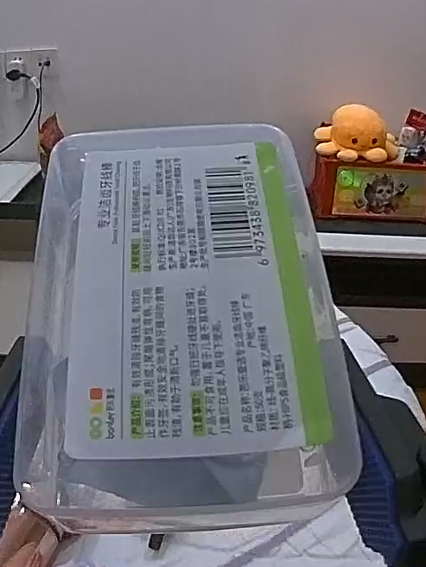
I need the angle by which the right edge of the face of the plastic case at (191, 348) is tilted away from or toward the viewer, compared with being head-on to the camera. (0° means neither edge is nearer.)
0°
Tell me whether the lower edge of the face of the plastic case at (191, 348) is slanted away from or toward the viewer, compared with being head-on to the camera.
toward the viewer
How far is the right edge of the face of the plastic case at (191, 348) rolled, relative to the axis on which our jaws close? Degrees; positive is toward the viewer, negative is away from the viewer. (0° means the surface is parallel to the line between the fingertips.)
1
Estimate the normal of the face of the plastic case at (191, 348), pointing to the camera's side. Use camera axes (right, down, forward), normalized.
(0.04, -0.53, -0.85)
